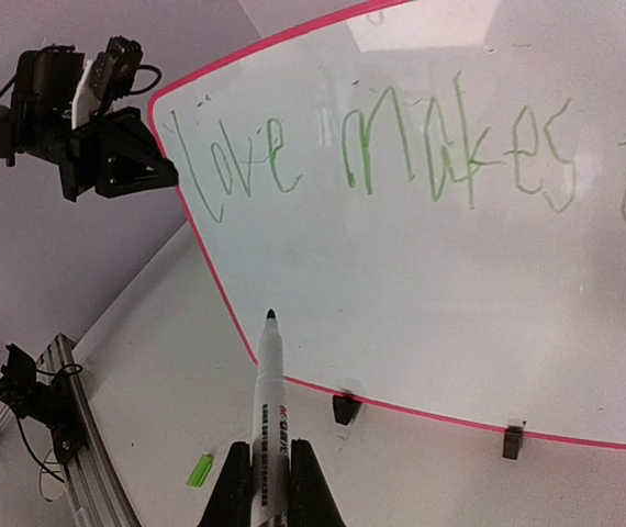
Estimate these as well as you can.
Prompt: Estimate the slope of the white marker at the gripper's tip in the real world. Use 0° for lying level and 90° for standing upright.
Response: 19°

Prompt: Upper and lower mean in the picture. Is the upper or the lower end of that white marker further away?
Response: upper

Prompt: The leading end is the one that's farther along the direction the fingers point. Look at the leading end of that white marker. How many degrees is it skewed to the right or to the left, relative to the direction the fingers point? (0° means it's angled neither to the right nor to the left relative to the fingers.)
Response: 0°

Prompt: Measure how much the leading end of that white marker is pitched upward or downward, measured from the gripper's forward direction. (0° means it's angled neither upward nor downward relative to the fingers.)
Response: 4° down

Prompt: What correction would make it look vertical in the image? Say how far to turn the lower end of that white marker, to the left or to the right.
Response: 0°

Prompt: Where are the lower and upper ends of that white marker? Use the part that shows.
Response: 271,526 and 270,310

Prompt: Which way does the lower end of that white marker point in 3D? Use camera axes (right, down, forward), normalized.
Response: x=0.10, y=0.39, z=-0.92

